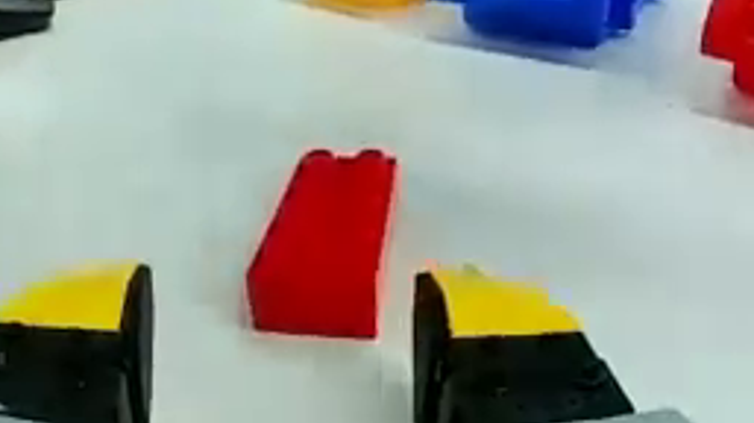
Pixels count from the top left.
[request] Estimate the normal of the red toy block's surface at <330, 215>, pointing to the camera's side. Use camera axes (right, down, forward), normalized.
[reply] [-0.05, -0.83, -0.56]
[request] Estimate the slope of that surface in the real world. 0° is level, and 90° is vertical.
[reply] 1°.
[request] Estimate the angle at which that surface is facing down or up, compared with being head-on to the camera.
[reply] Up by 56°.
